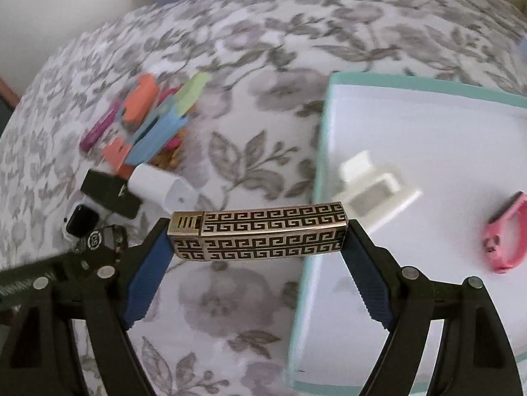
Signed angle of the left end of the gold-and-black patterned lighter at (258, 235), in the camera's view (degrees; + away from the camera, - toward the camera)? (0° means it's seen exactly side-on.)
-1
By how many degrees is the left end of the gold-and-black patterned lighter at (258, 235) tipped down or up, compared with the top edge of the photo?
5 deg down.
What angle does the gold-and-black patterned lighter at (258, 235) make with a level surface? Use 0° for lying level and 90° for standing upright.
13 deg.
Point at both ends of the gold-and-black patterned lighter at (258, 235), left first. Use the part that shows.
(168, 240) and (347, 223)
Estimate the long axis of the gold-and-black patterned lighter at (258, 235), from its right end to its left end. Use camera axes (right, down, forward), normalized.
x=-0.99, y=0.10, z=-0.05
